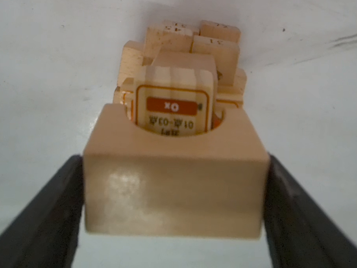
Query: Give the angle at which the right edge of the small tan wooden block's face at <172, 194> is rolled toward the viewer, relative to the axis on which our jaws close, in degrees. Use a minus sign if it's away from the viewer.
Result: 0
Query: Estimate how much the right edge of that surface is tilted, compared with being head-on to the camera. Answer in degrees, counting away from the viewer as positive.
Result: 2
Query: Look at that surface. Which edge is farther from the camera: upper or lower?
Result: The lower edge
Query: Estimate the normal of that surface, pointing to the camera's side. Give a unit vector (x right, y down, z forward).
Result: x=0.04, y=0.48, z=-0.88
